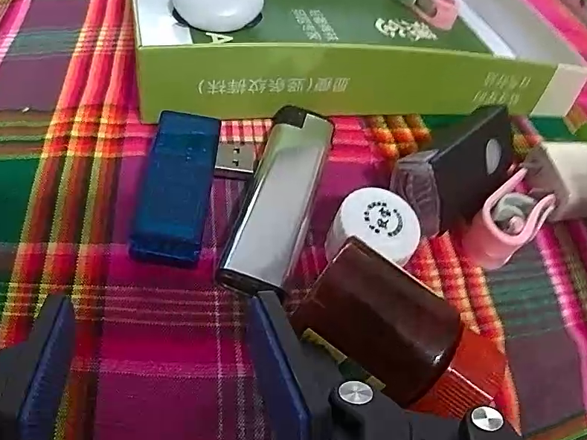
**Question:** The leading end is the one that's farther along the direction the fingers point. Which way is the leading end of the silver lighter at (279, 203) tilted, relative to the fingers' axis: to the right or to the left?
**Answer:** Right.

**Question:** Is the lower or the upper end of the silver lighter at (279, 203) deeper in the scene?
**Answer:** Upper.

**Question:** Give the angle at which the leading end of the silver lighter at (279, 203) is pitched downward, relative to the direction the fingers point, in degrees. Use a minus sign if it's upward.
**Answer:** -38

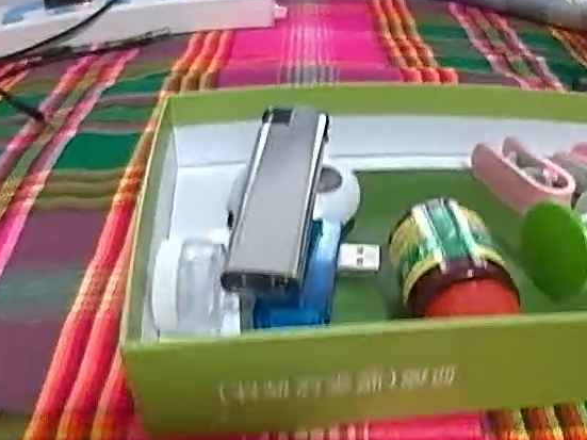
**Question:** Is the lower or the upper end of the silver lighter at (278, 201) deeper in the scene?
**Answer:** Upper.

